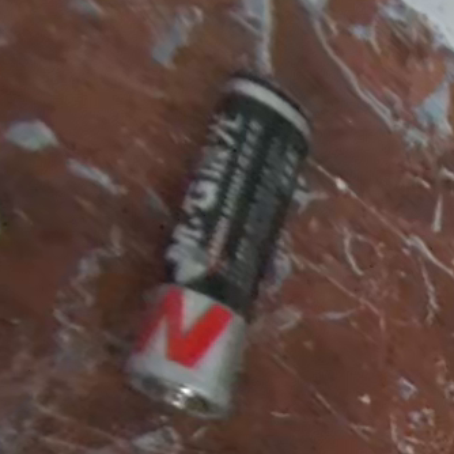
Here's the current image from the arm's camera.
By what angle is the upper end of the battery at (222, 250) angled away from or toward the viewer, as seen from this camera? 25° away from the viewer
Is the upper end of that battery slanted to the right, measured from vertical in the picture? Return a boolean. True
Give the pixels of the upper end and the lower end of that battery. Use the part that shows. (272, 85) and (174, 407)
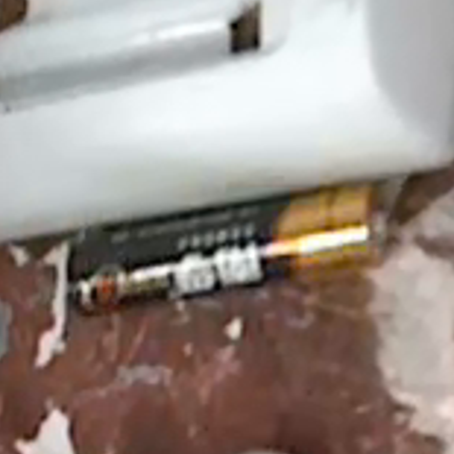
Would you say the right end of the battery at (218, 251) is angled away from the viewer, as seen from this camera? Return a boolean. False
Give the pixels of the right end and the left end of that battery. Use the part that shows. (388, 220) and (55, 280)
